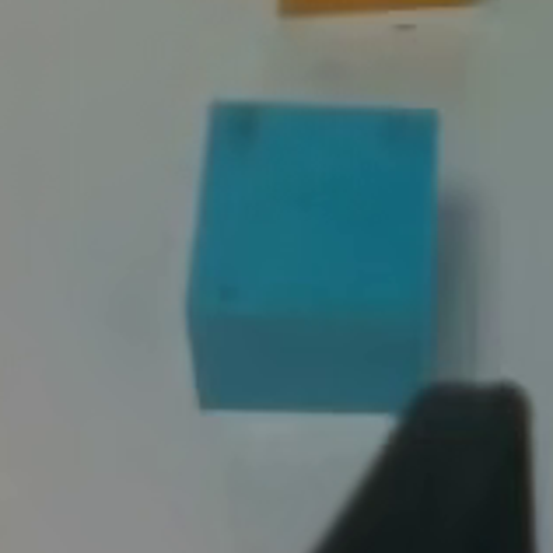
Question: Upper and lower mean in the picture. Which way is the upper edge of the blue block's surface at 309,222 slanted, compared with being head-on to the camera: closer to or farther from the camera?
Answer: Farther from the camera.

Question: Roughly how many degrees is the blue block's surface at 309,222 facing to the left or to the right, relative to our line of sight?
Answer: To the left by 2°.

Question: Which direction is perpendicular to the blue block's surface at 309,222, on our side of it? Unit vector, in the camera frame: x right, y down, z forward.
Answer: x=-0.04, y=-0.47, z=-0.88

